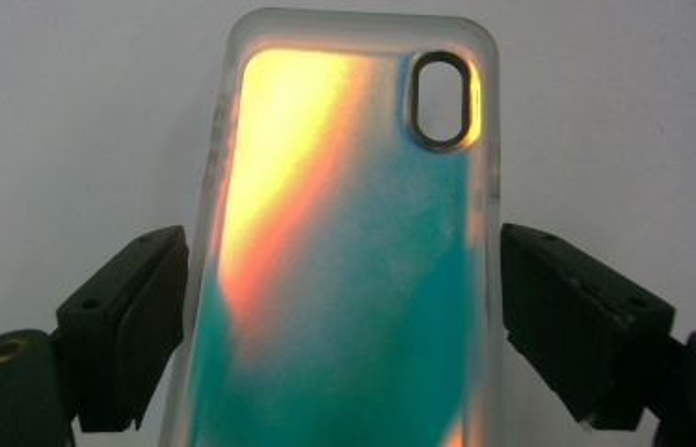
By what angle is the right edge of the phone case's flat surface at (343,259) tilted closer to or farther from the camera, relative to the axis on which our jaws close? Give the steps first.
Normal (right, down, forward): x=0.07, y=-0.25, z=-0.97
Line between the fingertips: x=0.99, y=0.00, z=0.11
Result: Closer to the camera by 2°.
